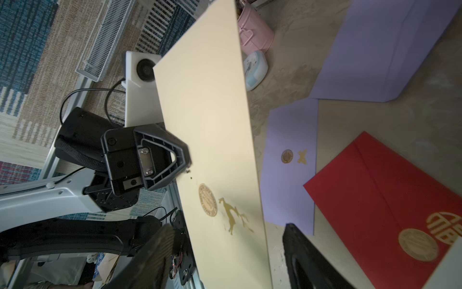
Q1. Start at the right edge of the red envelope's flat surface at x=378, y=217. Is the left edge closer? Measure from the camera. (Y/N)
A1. N

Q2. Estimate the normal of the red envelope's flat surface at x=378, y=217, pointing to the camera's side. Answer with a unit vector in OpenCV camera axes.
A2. (-0.76, -0.33, -0.56)

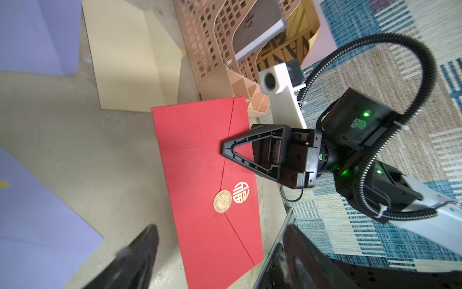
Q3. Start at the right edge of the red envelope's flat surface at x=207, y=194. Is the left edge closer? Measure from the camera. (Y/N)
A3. Y

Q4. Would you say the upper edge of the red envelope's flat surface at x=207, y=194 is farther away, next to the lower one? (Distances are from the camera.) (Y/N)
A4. N

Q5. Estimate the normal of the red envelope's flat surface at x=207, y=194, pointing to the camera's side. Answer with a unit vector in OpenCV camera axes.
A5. (0.52, 0.13, -0.84)

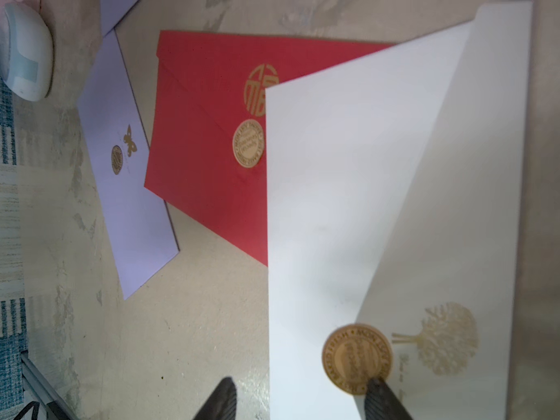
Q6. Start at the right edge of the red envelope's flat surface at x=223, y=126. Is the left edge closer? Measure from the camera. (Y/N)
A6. N

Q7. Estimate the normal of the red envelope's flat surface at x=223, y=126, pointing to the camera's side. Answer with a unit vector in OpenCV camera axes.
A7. (-0.63, -0.03, -0.77)

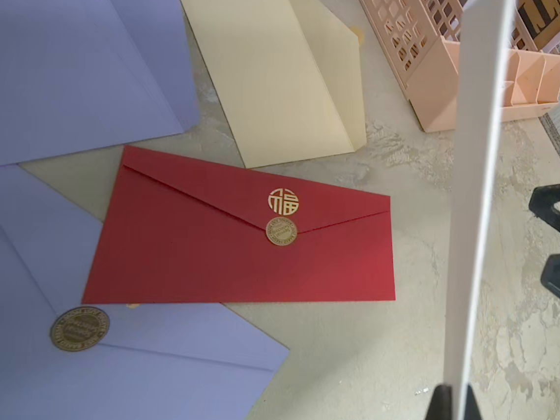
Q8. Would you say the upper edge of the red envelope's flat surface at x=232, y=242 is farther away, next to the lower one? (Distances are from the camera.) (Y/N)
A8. Y

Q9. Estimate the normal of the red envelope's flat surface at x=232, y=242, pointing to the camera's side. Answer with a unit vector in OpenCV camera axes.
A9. (0.19, -0.38, -0.90)

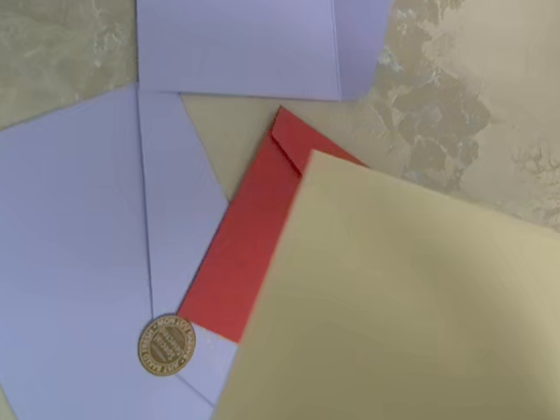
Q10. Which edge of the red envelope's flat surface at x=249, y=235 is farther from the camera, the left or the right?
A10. the right edge

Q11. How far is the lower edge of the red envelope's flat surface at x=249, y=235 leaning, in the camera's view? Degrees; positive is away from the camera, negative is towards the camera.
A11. -2

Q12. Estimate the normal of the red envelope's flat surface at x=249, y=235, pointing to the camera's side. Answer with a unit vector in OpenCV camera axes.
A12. (0.36, -0.08, -0.93)

